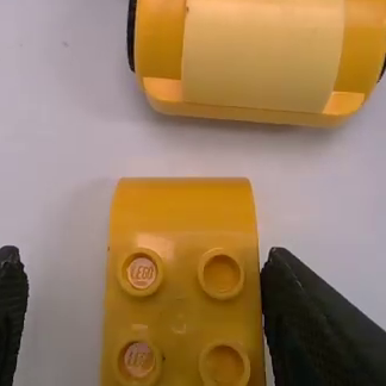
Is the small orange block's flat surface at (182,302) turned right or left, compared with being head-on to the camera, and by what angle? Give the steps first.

Normal (right, down, forward): [0.08, -0.16, -0.98]
Result: 4° right

